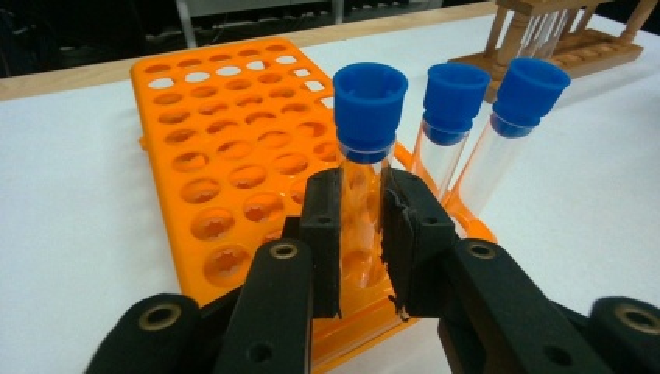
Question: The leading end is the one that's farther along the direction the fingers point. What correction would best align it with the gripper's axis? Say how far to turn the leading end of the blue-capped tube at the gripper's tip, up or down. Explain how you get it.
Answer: Ends: lower <358, 287>; upper <371, 63>
Axis, upper to lower (right, down, forward): x=0.02, y=0.80, z=0.60
Fingers: x=0.00, y=-0.30, z=0.95
Result: turn it up by 71°

